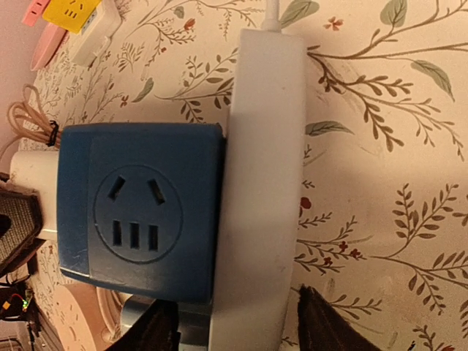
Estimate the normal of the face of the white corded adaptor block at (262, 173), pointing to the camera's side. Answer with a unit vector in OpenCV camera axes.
[0.05, -0.12, -0.99]
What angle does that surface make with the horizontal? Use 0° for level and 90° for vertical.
33°
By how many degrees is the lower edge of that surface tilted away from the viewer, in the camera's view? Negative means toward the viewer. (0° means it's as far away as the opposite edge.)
-8
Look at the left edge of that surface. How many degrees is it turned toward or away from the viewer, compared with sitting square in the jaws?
Toward the viewer by 3°
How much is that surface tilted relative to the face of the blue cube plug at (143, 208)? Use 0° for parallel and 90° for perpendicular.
6°
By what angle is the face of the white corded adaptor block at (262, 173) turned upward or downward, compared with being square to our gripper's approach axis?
Upward by 33°
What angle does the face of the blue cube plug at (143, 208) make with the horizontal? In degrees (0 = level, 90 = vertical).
28°
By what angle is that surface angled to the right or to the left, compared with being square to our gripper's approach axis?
To the left by 2°
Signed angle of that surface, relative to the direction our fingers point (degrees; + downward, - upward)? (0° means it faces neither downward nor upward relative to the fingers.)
-28
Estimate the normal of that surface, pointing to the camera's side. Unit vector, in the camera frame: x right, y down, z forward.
[-0.04, -0.05, -1.00]
